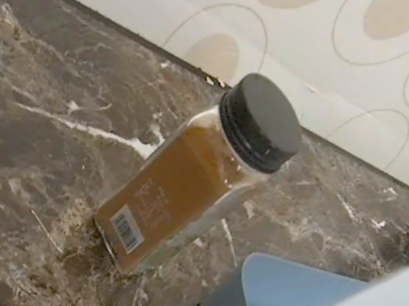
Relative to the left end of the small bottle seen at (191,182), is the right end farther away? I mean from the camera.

no

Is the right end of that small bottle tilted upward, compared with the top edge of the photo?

yes

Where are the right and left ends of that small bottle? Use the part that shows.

(288,100) and (107,252)

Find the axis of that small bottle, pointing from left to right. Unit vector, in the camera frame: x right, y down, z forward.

[0.73, -0.56, -0.40]

